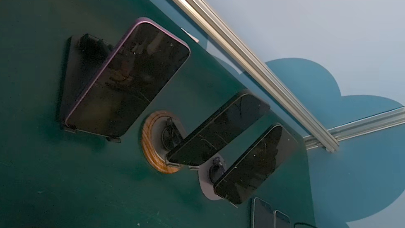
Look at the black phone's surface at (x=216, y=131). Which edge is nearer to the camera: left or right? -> the left edge
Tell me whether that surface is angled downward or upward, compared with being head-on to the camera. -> downward
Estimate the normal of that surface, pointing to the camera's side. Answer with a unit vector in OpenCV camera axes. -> (0.28, 0.77, -0.57)
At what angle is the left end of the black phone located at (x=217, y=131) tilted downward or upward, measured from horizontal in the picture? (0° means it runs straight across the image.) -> downward by 38 degrees
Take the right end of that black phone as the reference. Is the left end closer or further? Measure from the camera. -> further
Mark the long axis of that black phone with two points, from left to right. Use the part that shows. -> (x=170, y=167) and (x=262, y=96)
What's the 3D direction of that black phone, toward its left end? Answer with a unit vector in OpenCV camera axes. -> (-0.73, 0.56, 0.39)
